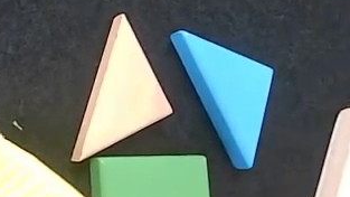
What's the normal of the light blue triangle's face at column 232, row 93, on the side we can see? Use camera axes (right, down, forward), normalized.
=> x=0.44, y=-0.11, z=-0.89
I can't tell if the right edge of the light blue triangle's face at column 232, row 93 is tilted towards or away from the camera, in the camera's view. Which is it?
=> away
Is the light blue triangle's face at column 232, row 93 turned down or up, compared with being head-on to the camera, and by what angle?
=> 8° up
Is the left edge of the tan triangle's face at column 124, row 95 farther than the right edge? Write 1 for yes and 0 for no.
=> 0
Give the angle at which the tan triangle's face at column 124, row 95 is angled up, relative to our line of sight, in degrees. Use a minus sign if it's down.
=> 6
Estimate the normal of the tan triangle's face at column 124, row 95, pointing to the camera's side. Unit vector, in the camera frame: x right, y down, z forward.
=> x=0.48, y=-0.09, z=-0.87
